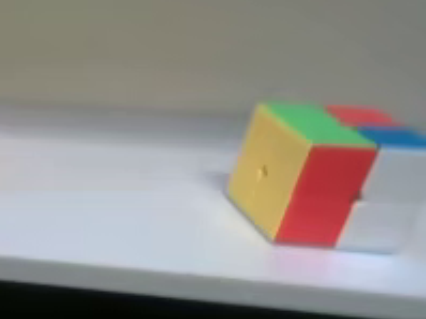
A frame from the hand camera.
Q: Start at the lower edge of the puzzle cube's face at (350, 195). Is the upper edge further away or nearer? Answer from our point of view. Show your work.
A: Normal (right, down, forward): x=0.32, y=0.42, z=-0.85
Result: Nearer
